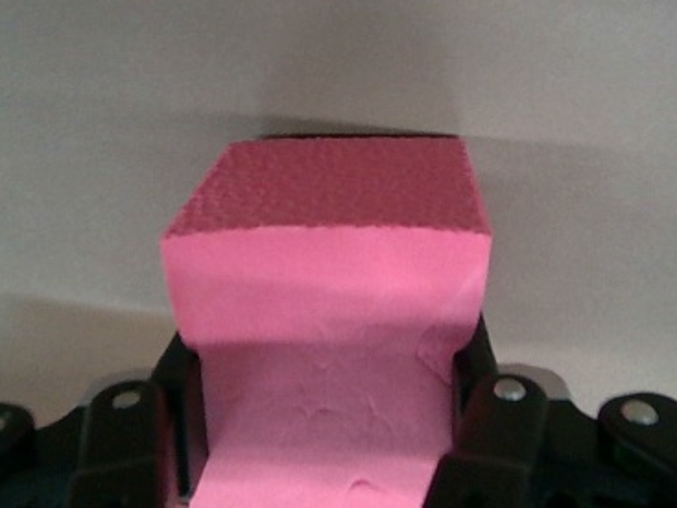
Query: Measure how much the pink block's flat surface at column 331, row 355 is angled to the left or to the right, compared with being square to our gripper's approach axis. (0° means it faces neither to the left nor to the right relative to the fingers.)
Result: Left by 1 degree.
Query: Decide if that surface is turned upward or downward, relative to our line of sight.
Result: Down.
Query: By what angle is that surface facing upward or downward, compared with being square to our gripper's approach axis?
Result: Down by 5 degrees.
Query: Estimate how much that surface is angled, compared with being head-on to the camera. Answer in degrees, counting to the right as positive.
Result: -5
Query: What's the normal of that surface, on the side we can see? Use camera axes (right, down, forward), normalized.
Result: [-0.06, 0.44, -0.90]
